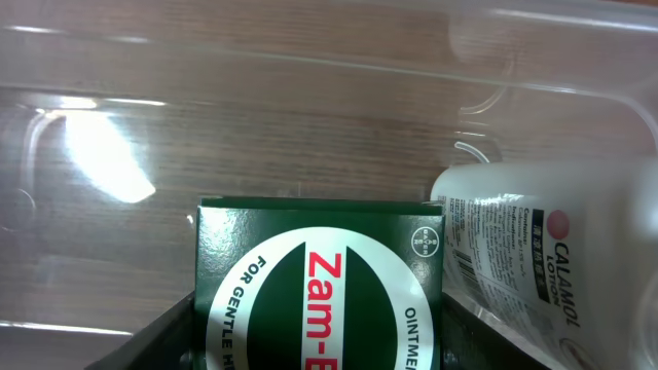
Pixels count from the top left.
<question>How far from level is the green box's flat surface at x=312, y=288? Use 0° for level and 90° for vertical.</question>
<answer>5°.</answer>
